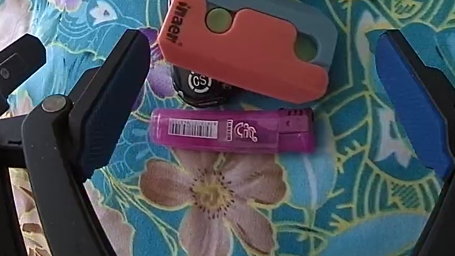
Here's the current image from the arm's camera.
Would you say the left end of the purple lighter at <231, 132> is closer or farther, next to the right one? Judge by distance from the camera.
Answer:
Farther
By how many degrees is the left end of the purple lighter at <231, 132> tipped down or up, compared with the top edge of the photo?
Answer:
1 degree up
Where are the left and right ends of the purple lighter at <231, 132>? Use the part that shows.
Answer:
<149, 126> and <314, 130>
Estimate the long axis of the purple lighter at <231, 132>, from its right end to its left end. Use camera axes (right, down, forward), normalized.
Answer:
x=-0.90, y=-0.01, z=0.43
